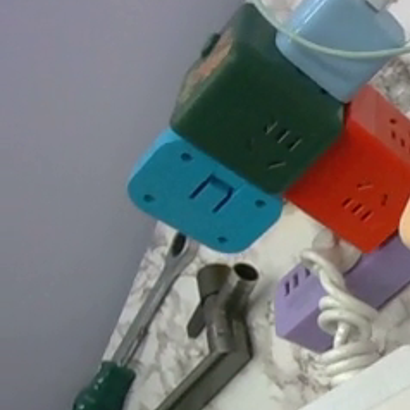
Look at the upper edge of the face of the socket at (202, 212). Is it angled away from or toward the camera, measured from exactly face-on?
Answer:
toward the camera
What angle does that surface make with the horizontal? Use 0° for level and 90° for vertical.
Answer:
77 degrees
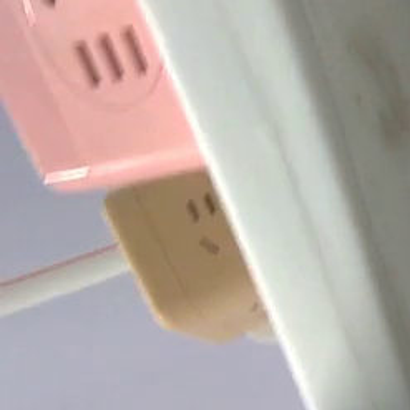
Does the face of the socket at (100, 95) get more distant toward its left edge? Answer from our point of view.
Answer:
yep
